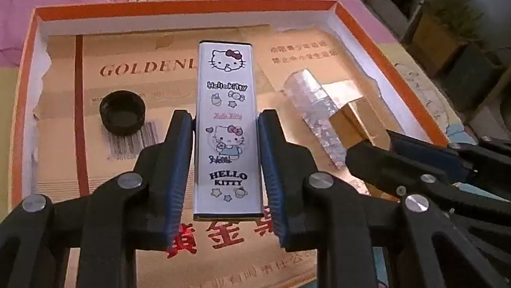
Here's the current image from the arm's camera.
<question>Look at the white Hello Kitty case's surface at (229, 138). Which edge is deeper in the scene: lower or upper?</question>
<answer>the upper edge</answer>
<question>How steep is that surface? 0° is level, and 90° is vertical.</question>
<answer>13 degrees</answer>
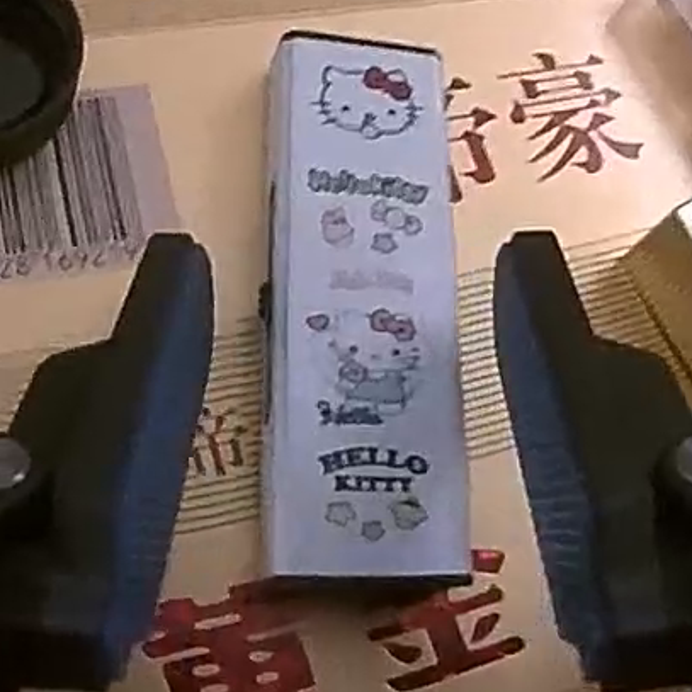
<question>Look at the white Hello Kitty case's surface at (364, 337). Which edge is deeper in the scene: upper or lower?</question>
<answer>the upper edge</answer>
